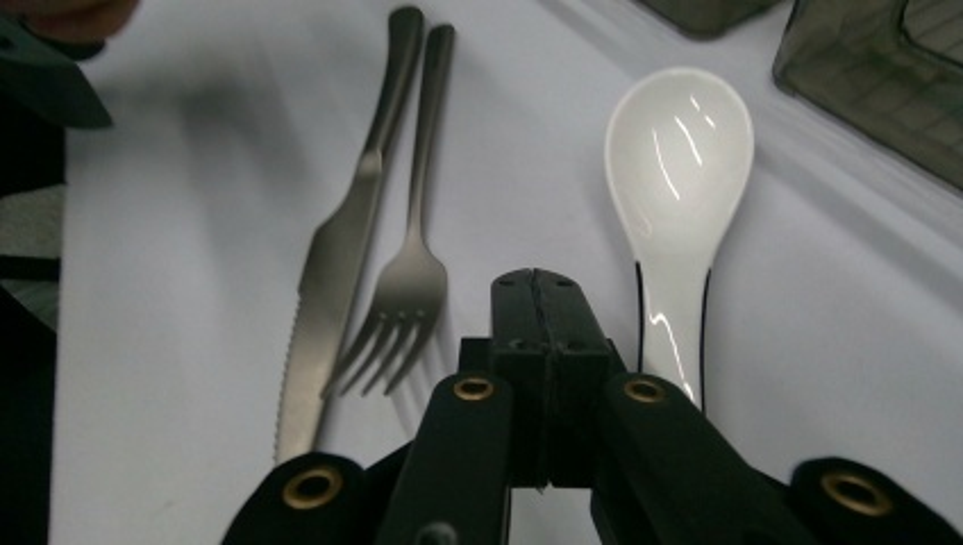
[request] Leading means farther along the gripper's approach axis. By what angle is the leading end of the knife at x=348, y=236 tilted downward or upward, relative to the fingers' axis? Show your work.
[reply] Ends: upper x=419, y=10; lower x=278, y=464
Axis, lower to upper (right, down, forward): x=0.12, y=-0.85, z=0.51
Fingers: x=-0.01, y=-0.31, z=0.95
Result: 41° up
